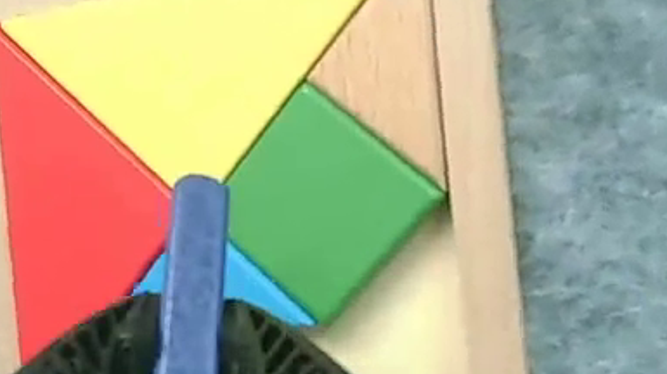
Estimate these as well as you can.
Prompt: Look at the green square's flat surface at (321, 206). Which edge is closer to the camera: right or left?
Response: Right.

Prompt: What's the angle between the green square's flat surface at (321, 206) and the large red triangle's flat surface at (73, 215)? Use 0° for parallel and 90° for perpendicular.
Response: 1 degree.

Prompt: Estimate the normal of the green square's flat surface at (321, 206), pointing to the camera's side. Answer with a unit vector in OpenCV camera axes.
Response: [-0.30, 0.04, -0.95]

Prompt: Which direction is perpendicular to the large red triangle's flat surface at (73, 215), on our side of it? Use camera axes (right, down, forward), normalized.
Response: [-0.31, 0.05, -0.95]

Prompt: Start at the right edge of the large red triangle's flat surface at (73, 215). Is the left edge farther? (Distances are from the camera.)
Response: Yes.

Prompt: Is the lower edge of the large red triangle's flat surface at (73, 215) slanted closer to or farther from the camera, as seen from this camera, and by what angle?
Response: 6 degrees farther.

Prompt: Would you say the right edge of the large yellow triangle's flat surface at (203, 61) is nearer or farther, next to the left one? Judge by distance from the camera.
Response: Nearer.

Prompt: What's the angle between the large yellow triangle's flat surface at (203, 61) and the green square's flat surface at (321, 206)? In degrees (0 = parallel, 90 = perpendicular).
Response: 1 degree.

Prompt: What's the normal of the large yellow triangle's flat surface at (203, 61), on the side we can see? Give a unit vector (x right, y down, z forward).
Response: [-0.30, 0.02, -0.96]

